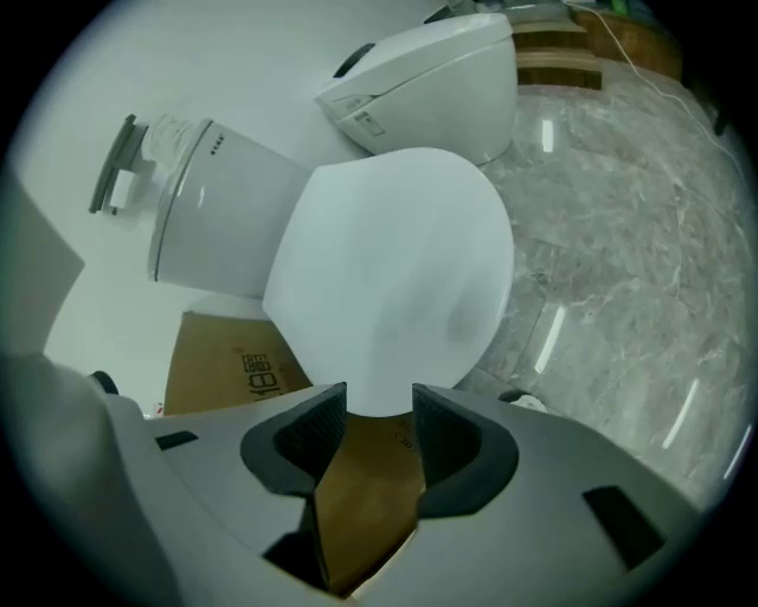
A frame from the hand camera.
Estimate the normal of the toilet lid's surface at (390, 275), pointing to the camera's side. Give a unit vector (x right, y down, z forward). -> [-0.57, -0.11, -0.81]
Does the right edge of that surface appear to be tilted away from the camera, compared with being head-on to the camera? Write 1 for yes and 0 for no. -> 0
